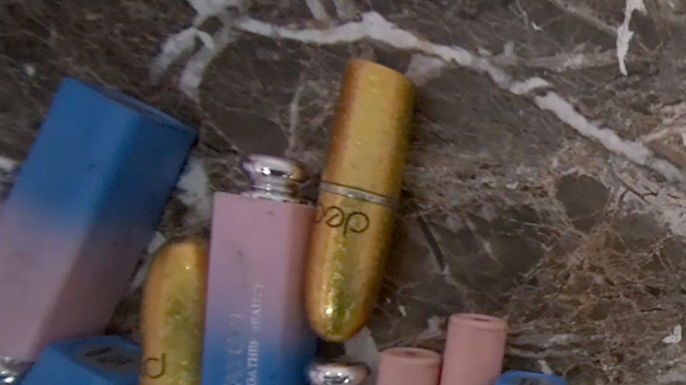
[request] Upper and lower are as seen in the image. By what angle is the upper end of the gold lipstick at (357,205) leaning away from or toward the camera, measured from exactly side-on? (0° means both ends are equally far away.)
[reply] Toward by 2 degrees
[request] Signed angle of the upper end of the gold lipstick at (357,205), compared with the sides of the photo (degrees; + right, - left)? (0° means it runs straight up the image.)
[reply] 11
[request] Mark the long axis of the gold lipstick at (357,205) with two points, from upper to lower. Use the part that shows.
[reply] (385,67) and (330,341)
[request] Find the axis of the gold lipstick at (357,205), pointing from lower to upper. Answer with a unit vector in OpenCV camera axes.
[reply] x=0.22, y=-0.97, z=-0.01
